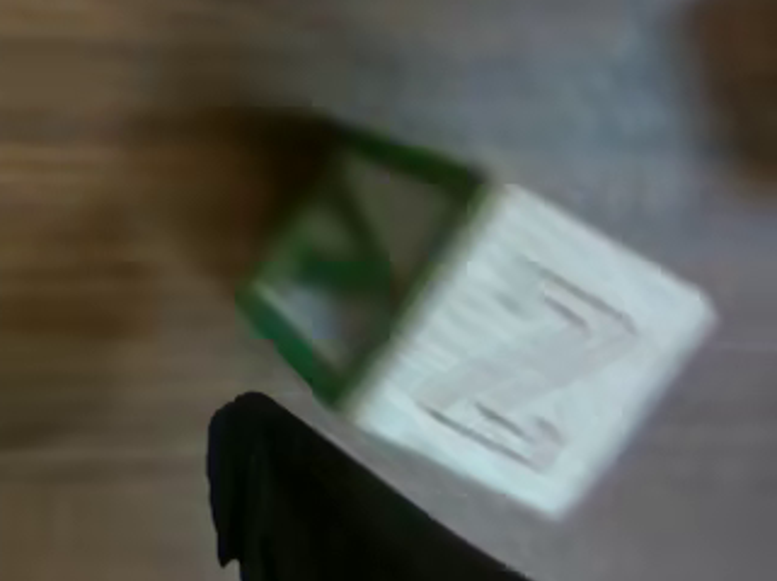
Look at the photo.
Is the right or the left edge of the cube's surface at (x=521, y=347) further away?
right
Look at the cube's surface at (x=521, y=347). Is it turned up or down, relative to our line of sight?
down
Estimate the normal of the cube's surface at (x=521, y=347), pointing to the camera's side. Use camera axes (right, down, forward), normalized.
[0.45, 0.40, -0.80]
